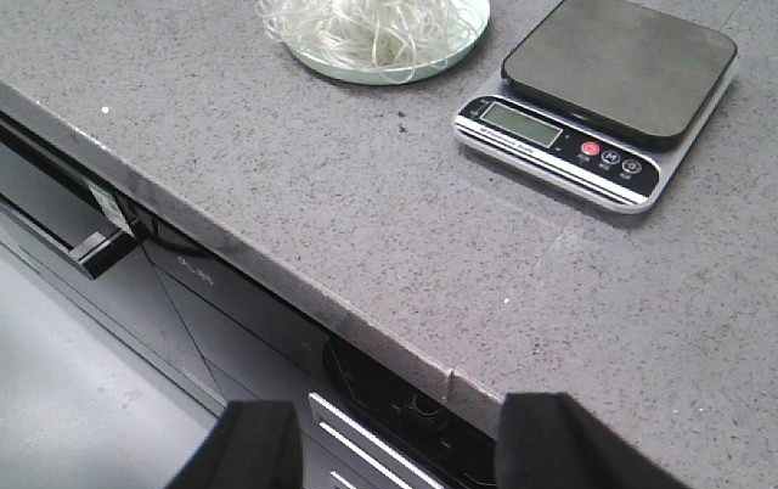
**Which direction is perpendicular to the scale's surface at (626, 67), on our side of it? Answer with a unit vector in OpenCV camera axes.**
x=-0.01, y=-0.62, z=-0.78

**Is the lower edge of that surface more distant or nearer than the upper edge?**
Nearer

